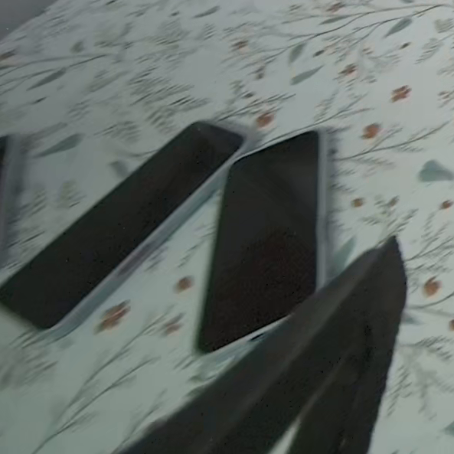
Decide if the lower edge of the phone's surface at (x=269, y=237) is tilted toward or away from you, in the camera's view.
Toward.
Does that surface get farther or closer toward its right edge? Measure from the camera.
Closer.
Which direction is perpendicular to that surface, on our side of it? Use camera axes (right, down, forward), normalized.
x=-0.54, y=-0.53, z=-0.65
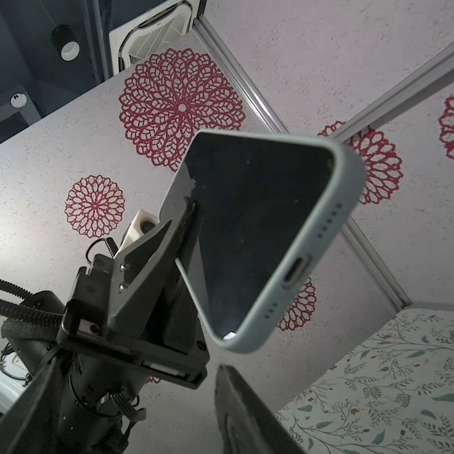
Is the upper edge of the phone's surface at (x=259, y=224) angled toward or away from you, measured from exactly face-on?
Away.
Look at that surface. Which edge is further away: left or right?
Left.
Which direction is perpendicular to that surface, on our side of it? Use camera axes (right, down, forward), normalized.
x=-0.80, y=-0.35, z=-0.49
